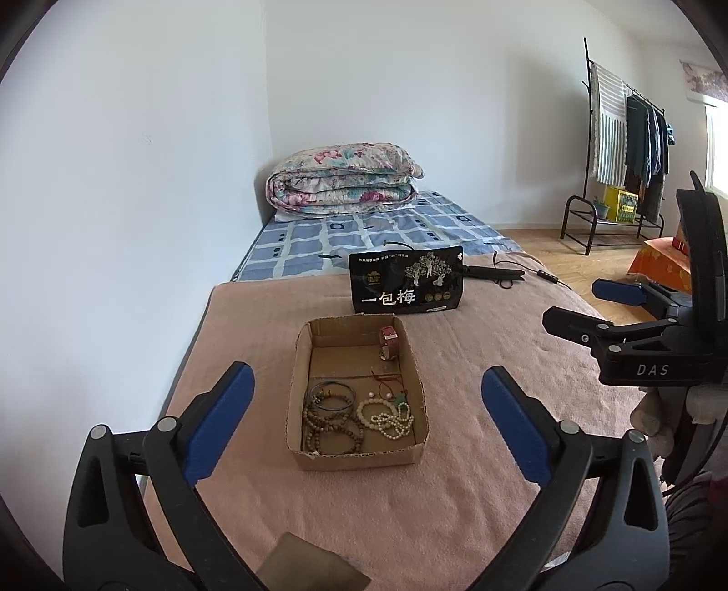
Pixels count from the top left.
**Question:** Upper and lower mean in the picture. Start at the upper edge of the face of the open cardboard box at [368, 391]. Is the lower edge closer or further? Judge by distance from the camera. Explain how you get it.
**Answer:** Normal (right, down, forward): [-0.03, -0.85, -0.53]
Result: closer

